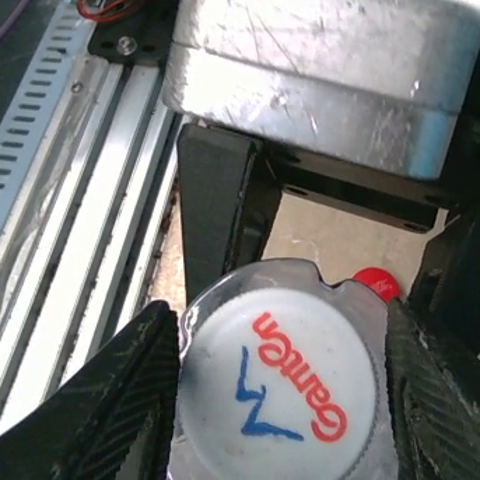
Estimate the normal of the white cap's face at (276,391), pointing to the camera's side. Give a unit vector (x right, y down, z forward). (-0.17, -0.08, -0.98)
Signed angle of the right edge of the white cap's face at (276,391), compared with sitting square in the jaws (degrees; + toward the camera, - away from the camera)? 5
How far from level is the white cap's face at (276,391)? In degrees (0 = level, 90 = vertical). 13 deg
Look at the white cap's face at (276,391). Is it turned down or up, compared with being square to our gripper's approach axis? up
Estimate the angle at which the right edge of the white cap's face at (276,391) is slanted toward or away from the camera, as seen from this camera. toward by 6 deg
